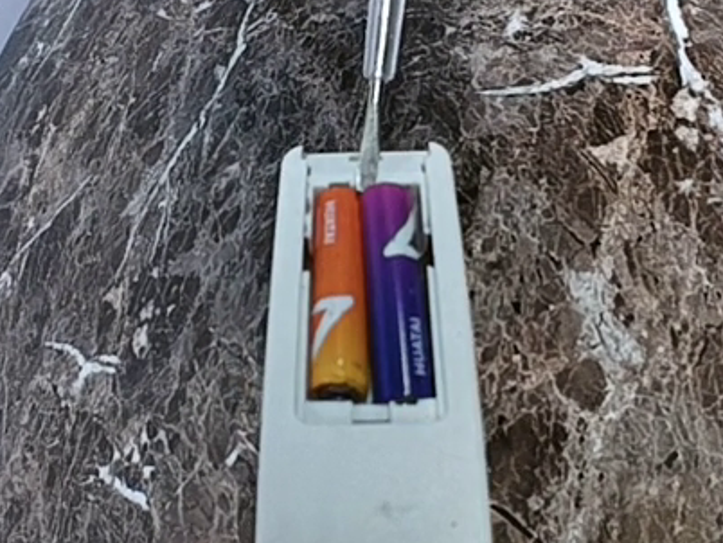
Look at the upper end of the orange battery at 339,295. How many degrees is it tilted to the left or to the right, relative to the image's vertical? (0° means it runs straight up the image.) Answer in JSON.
{"direction": "none", "degrees": 0}

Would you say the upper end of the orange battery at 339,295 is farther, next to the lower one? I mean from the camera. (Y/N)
Y

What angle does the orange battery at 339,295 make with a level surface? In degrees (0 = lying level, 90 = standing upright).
9 deg

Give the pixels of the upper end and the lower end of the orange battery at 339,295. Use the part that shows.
338,187 and 340,402

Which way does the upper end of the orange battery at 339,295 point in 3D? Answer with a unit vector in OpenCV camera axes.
x=-0.03, y=-0.83, z=0.56

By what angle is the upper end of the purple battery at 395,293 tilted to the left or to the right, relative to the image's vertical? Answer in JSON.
{"direction": "left", "degrees": 5}

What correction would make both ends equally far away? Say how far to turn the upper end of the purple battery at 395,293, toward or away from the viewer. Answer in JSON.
{"turn": "toward", "degrees": 32}

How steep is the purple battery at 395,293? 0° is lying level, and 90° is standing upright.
7 deg

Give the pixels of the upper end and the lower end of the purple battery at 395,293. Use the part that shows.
385,184 and 403,402

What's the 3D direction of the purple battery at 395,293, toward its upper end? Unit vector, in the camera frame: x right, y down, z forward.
x=-0.04, y=-0.84, z=0.54

